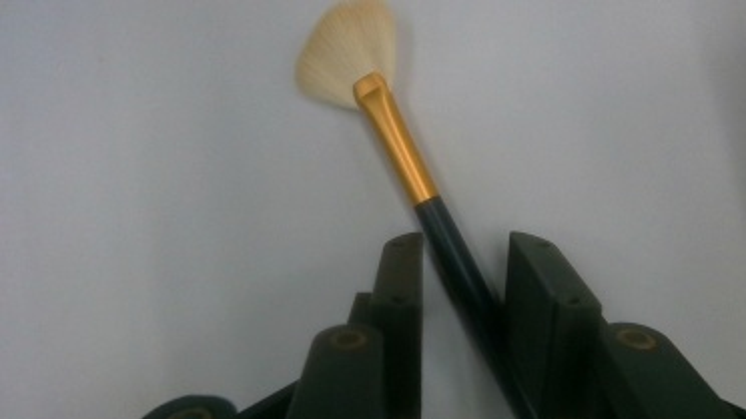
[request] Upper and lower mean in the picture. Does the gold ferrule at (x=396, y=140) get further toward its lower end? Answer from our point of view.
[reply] nope
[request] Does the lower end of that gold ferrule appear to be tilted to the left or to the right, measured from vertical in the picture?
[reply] right
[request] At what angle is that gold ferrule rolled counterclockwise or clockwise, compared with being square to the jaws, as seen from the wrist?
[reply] 28° CCW
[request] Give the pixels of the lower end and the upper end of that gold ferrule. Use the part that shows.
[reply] (x=426, y=200) and (x=364, y=76)
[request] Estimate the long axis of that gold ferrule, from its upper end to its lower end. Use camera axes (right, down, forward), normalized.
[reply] (0.42, 0.88, -0.22)
